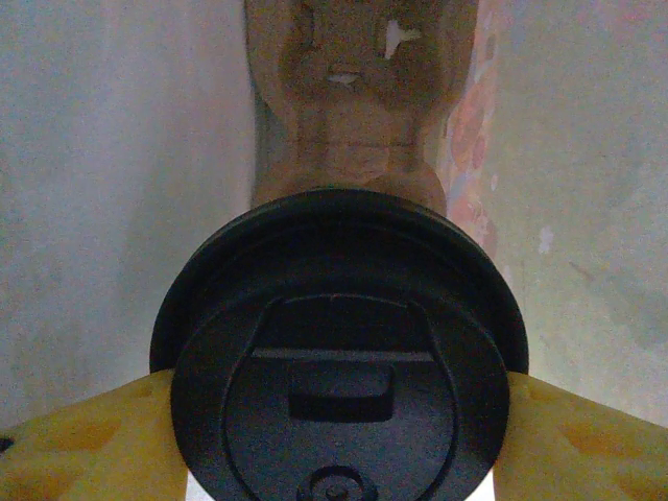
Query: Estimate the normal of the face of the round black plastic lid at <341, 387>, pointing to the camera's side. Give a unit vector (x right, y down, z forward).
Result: [0.00, 0.26, -0.97]
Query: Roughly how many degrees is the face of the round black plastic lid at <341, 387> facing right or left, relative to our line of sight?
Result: Right by 1 degree.
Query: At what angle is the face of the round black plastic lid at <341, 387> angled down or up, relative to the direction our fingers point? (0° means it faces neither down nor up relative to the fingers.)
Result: Up by 12 degrees.
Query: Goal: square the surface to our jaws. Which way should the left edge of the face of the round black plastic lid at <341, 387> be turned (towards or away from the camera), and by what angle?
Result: Turn it away from the camera by 1 degree.
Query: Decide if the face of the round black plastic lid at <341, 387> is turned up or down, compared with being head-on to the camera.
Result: Down.
